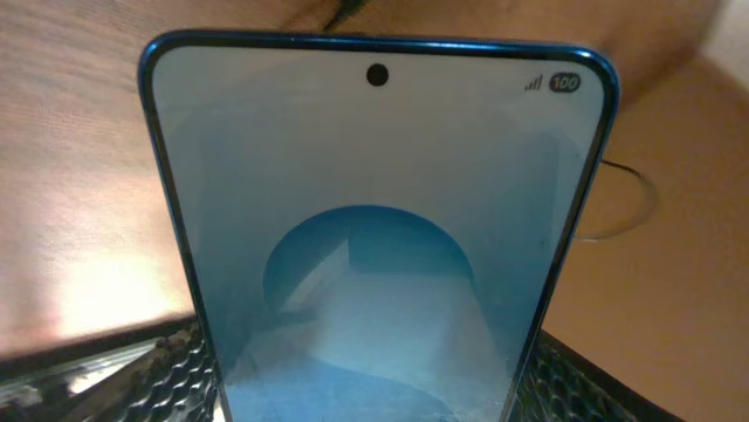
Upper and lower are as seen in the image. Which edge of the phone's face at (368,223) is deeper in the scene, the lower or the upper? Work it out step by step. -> Normal (right, down, forward): (0.00, 0.45, -0.89)
Result: the lower edge
